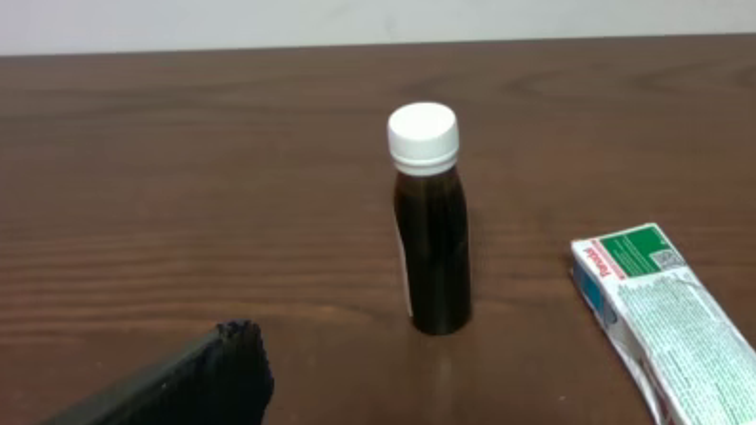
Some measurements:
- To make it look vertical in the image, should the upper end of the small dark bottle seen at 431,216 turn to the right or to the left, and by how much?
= turn it 5° to the right
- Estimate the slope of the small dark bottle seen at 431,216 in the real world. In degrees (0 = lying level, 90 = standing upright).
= 85°
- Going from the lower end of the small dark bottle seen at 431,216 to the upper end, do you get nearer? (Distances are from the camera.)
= yes
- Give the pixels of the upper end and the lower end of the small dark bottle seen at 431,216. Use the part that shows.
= 420,103 and 442,334
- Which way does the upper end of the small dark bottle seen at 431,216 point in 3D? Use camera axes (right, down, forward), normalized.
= x=-0.13, y=-0.83, z=-0.54
